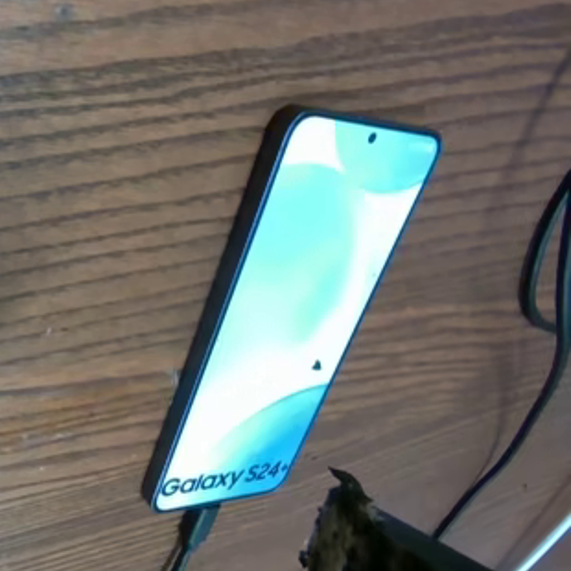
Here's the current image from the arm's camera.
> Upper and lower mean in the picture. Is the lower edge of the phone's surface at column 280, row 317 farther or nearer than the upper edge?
farther
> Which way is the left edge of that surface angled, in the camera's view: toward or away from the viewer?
toward
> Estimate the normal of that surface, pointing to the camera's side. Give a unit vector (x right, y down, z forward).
x=0.69, y=0.41, z=-0.60
